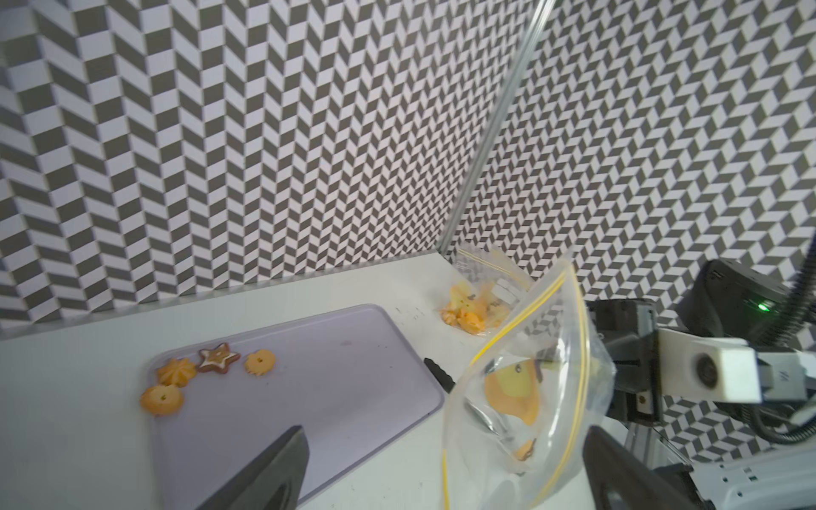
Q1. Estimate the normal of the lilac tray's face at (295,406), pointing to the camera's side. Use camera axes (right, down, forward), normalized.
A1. x=0.33, y=-0.81, z=-0.48

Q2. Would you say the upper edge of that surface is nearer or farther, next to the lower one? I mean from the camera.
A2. farther

